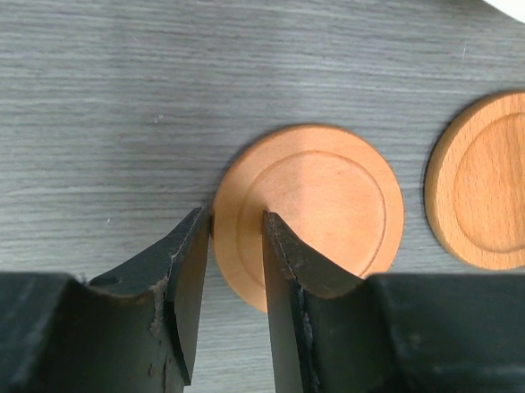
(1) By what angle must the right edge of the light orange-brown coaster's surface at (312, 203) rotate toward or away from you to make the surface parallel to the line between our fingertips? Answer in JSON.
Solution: {"turn": "toward", "degrees": 9}
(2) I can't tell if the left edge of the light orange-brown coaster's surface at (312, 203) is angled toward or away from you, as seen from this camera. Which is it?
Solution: toward
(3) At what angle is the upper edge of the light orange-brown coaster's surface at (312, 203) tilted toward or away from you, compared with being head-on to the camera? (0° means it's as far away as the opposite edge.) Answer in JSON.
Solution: {"direction": "toward", "degrees": 15}
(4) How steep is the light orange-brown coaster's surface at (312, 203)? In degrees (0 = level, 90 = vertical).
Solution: 1 degree
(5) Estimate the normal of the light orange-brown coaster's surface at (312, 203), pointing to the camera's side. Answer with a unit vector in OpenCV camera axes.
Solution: (0.21, 0.23, -0.95)
